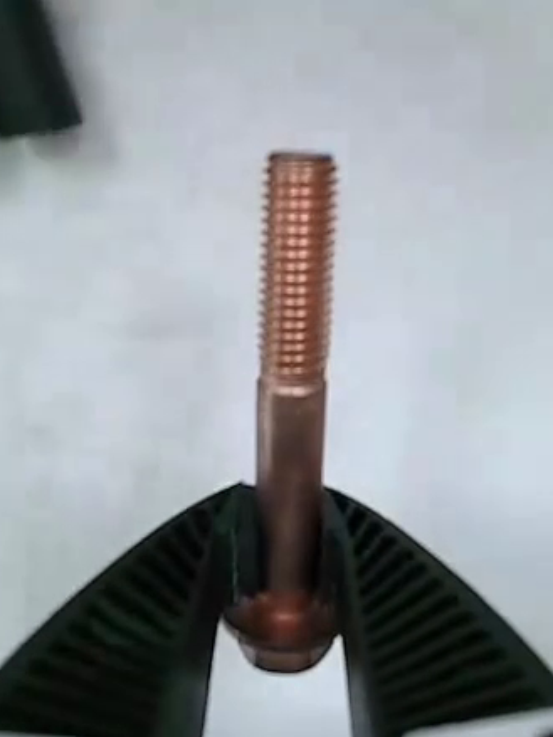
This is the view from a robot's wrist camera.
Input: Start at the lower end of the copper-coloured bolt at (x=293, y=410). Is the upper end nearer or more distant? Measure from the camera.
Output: nearer
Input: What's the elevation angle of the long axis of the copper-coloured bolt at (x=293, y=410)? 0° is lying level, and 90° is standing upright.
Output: 6 degrees
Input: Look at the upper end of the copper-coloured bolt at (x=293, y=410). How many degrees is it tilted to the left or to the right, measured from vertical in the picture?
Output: right by 2 degrees
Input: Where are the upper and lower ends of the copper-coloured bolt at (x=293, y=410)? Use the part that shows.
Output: (x=302, y=154) and (x=284, y=670)
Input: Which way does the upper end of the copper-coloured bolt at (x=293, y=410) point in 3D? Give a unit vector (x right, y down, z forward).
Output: (0.03, -0.97, -0.25)
